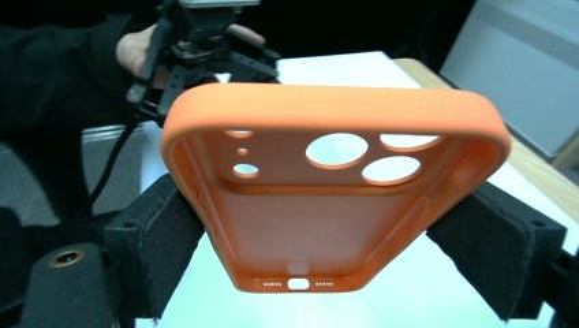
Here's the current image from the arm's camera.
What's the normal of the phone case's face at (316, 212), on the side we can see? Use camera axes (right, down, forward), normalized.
x=0.00, y=0.80, z=-0.60
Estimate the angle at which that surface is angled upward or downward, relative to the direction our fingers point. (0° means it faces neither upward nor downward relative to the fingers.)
36° down.
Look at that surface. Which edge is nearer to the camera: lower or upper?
Upper.
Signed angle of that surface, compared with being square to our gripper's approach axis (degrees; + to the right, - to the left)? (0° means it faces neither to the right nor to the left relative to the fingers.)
0
